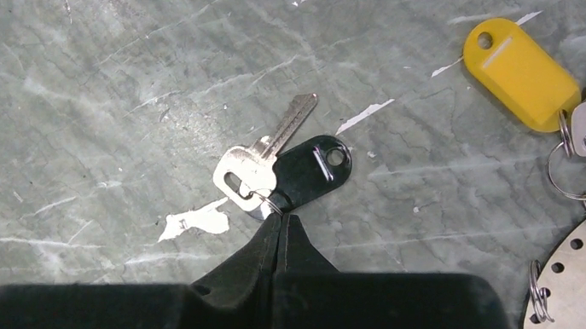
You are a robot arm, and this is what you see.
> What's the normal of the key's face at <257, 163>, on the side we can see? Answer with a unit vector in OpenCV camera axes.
(-0.16, 0.13, -0.98)
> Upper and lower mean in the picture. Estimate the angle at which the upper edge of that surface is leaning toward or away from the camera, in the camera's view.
Toward by 7 degrees.
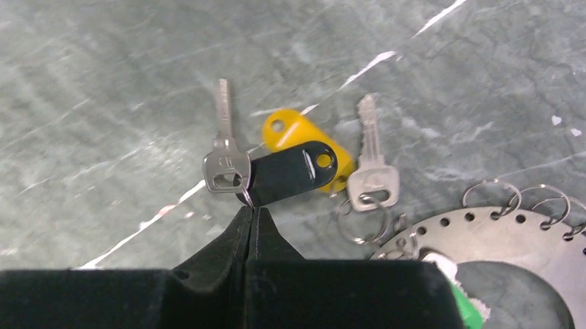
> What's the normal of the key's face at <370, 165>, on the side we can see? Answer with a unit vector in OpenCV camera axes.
(0.08, 0.11, -0.99)
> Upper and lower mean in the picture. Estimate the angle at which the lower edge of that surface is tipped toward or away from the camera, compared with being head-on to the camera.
Away by 7 degrees.
